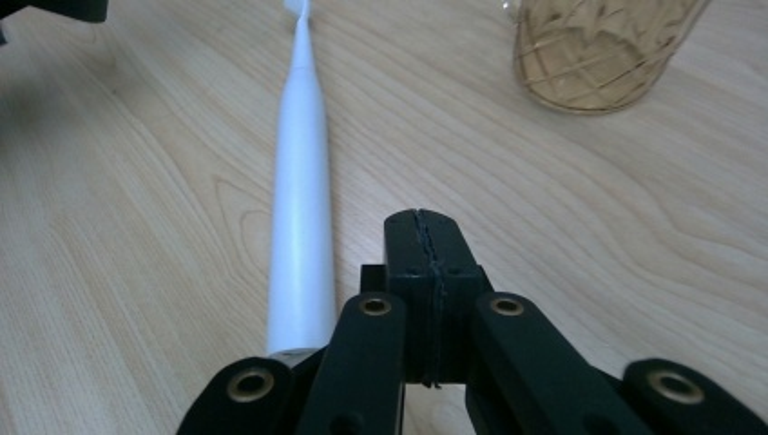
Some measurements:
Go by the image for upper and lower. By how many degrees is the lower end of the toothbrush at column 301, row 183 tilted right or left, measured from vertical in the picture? 1 degree left
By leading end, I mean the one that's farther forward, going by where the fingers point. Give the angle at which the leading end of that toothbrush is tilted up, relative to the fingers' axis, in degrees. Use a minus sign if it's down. 42
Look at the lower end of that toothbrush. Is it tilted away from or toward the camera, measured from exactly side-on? Toward the camera
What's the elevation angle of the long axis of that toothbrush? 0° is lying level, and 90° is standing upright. 1 degree
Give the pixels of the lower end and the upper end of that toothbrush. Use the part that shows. column 299, row 355 and column 304, row 0
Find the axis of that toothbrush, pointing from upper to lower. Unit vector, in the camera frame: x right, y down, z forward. (0.10, 0.86, -0.50)
